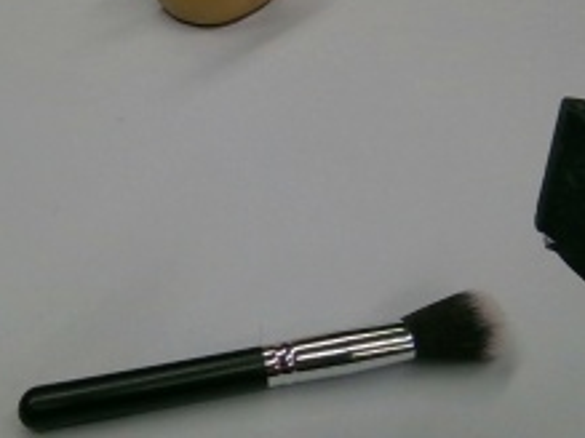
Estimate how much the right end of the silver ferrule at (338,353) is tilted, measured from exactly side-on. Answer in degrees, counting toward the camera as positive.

-12

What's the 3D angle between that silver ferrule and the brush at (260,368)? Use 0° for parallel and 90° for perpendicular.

1°

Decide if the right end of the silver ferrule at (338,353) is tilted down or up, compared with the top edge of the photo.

up

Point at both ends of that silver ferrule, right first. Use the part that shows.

(413,339) and (265,366)

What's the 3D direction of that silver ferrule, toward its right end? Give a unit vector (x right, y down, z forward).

x=0.97, y=-0.16, z=0.18

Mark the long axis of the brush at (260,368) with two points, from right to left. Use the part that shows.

(499,324) and (19,411)

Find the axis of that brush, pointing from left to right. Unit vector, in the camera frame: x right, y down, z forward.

x=0.97, y=-0.16, z=0.20

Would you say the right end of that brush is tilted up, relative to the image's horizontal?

yes

